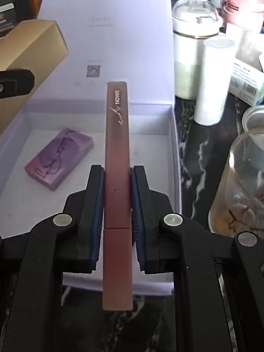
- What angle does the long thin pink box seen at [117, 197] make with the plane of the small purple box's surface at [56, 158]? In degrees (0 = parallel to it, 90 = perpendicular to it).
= 12°
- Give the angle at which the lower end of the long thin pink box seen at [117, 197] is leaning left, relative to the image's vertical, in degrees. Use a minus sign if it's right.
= -1
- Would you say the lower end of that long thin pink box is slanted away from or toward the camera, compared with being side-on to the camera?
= toward
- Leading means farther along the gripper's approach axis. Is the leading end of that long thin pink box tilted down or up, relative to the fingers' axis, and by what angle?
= 38° up
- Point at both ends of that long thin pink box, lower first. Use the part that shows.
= [118, 311] and [116, 81]
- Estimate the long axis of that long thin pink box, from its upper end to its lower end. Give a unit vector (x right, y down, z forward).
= (0.04, 0.93, -0.36)
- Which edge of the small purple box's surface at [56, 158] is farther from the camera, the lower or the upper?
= upper
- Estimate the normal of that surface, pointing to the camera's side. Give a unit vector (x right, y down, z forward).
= (-0.02, -0.55, -0.83)
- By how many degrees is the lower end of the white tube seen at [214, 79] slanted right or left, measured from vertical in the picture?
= 10° left
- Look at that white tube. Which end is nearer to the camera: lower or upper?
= upper
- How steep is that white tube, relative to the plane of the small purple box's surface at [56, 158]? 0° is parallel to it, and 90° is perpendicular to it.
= 87°
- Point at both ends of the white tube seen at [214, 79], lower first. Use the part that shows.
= [205, 126] and [221, 33]
